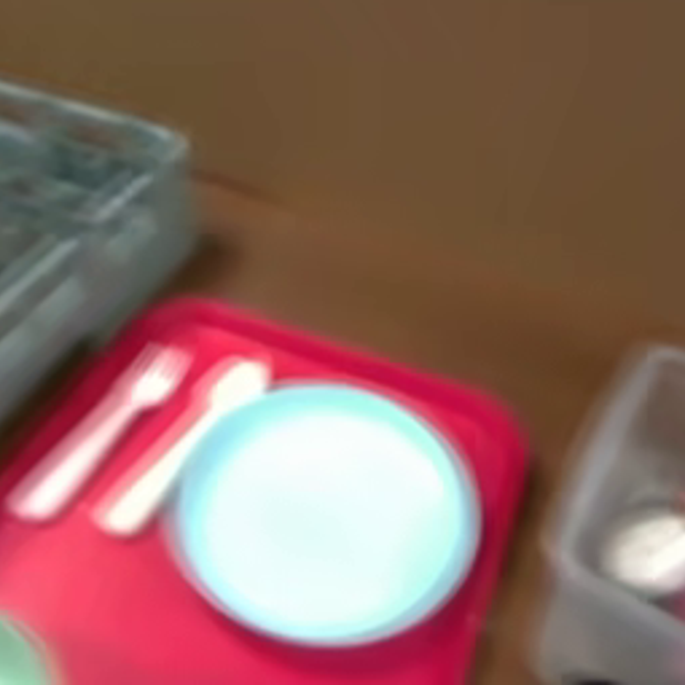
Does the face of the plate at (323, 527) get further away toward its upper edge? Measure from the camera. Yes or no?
Yes

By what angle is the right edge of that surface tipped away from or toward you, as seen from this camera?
Away by 2°

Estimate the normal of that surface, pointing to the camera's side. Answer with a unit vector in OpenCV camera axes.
[0.05, -0.70, -0.71]

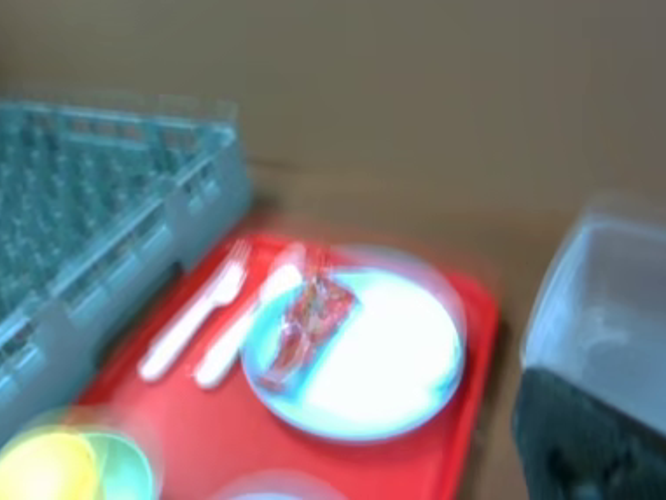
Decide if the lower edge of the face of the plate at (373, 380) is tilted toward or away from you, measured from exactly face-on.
Toward

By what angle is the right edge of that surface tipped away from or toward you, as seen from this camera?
Toward by 3°

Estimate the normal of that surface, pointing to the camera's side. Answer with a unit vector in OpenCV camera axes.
[-0.09, -0.78, -0.63]

